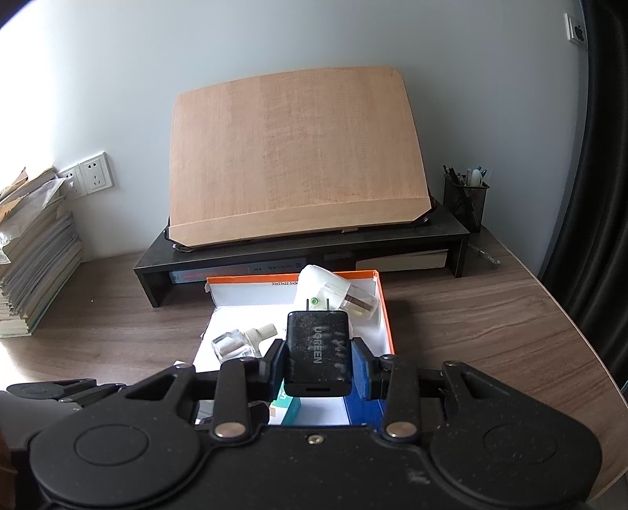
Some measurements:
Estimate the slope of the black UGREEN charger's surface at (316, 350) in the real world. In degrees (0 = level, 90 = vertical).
10 degrees
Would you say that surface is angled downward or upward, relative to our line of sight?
up
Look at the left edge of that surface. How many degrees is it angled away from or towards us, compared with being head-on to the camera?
3 degrees away
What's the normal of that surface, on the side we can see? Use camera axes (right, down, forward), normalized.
[-0.05, -0.75, -0.66]
